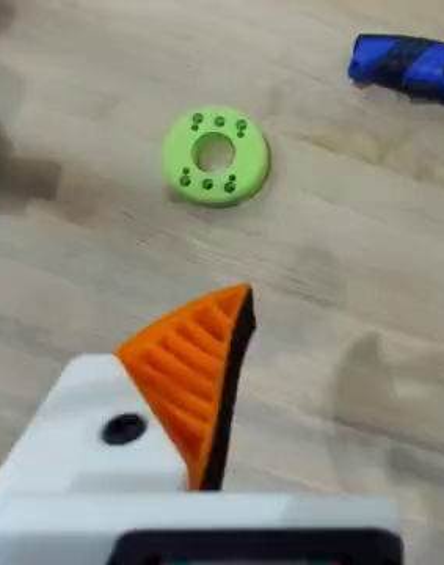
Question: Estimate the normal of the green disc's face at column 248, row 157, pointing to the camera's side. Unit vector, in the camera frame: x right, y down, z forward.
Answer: [-0.23, -0.14, -0.96]

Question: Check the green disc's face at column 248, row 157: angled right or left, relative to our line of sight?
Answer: Left

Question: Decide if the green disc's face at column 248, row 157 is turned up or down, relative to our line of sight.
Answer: Up

